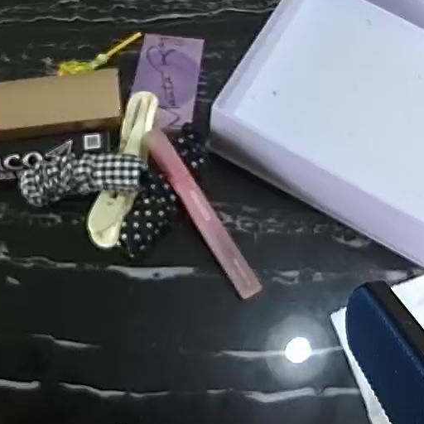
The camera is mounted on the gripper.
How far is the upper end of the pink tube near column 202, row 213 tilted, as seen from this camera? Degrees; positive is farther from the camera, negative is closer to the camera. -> 4
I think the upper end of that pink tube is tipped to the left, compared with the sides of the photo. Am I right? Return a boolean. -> True
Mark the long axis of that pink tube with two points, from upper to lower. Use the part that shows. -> column 150, row 130 and column 253, row 295
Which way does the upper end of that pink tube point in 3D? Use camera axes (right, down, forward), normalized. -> (-0.53, -0.84, 0.06)
